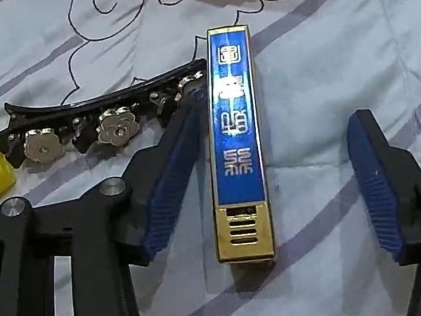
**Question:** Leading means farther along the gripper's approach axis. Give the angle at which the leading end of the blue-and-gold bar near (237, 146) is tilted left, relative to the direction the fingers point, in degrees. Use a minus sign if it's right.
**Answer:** 8

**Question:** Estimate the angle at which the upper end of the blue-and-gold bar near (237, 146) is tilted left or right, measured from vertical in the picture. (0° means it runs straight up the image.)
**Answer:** left by 5°

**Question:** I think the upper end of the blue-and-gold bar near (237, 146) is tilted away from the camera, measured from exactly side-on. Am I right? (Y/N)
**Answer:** Y

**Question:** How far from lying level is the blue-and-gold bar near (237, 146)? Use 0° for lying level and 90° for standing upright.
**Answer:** 1°

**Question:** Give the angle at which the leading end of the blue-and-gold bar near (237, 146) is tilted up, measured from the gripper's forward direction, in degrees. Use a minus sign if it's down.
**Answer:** 34

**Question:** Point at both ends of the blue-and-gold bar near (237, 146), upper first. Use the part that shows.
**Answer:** (228, 25) and (248, 264)

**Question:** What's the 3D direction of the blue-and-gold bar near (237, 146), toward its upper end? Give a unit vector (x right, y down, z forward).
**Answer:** x=-0.03, y=-0.93, z=0.36

